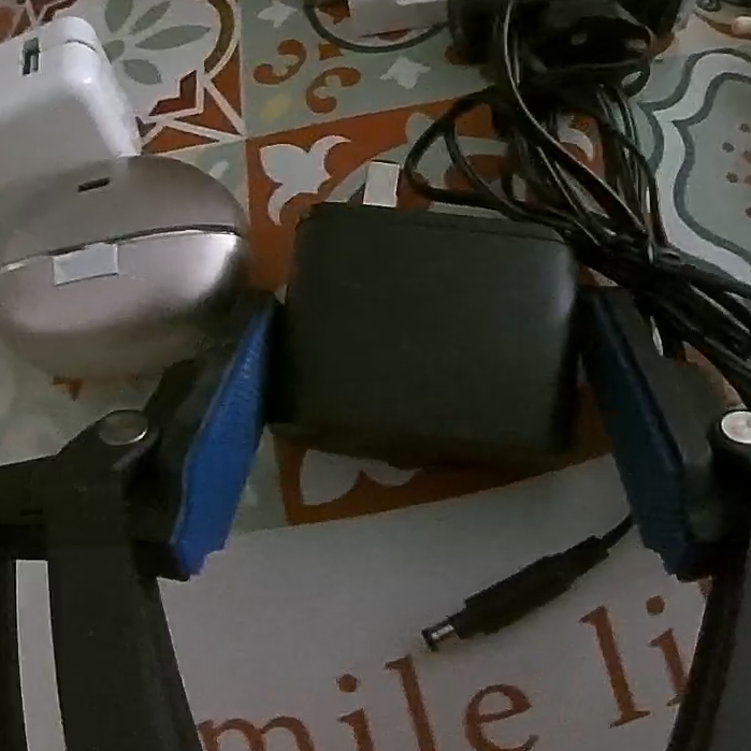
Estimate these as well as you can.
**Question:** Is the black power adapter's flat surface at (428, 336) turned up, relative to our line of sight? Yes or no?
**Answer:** Yes

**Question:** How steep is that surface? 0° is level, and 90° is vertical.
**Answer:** 11°

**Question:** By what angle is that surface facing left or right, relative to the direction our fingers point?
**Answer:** 2° left

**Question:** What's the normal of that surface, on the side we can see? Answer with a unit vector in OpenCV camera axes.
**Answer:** x=-0.09, y=-0.15, z=-0.99

